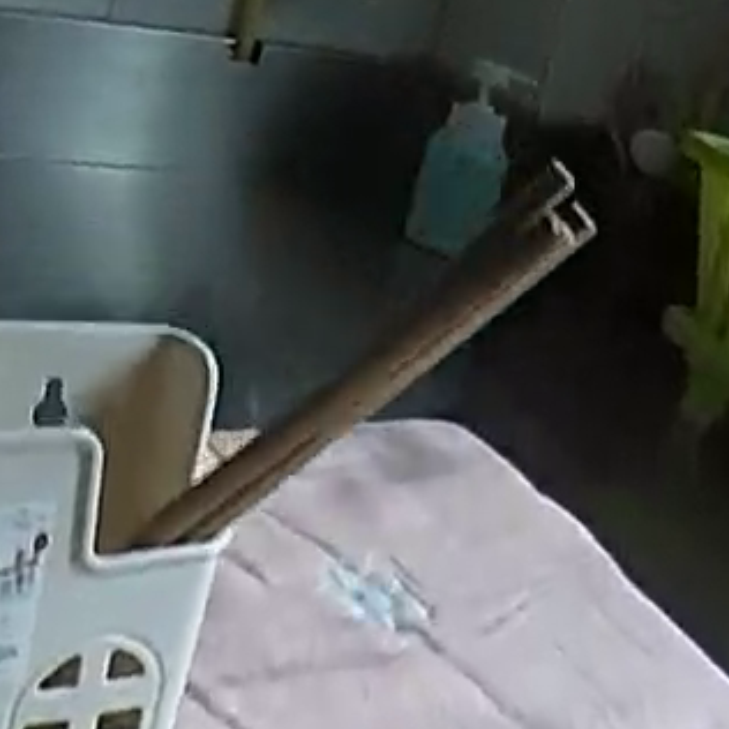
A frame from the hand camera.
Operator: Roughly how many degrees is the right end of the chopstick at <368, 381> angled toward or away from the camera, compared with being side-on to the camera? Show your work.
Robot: Ends: right <589, 199>; left <145, 562>
Axis, left to right (right, down, forward): x=0.72, y=-0.59, z=-0.36
Result: 23 deg toward
